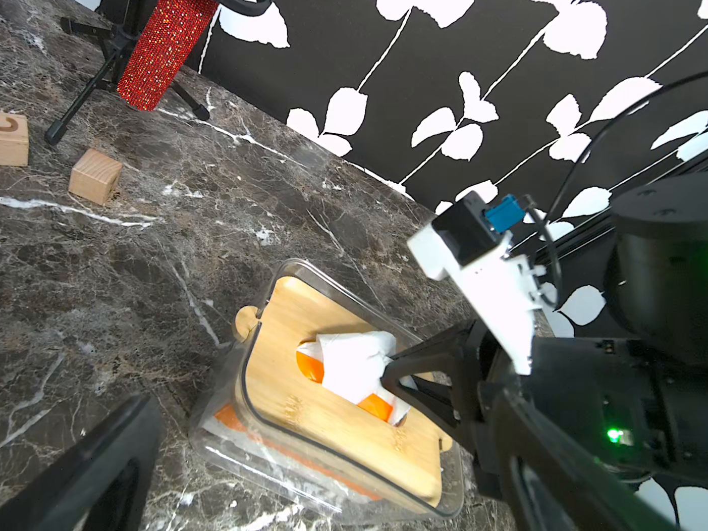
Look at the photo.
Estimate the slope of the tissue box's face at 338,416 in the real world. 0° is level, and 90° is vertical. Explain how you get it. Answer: Normal (right, down, forward): (0.60, -0.50, -0.63)
Up: (0.61, -0.50, -0.61)
Result: 1°
